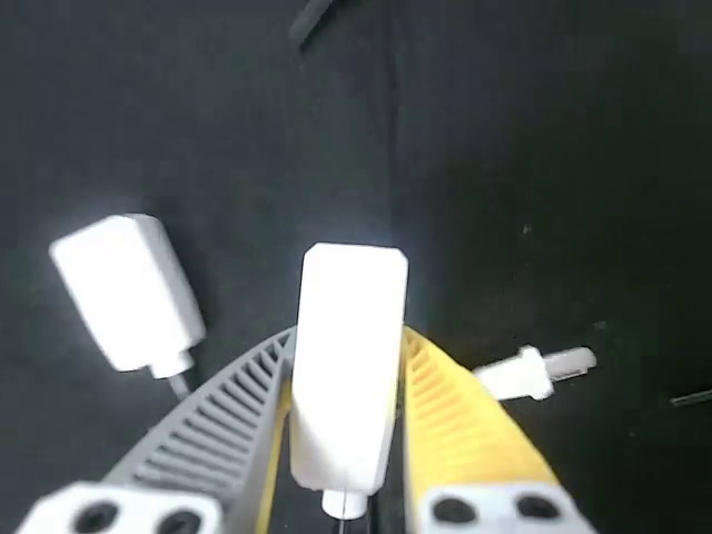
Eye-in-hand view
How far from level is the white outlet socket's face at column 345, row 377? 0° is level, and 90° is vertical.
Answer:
8°
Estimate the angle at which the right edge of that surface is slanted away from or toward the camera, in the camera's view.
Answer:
toward by 3°
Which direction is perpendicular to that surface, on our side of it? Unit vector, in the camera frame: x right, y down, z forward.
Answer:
x=-0.03, y=0.02, z=-1.00
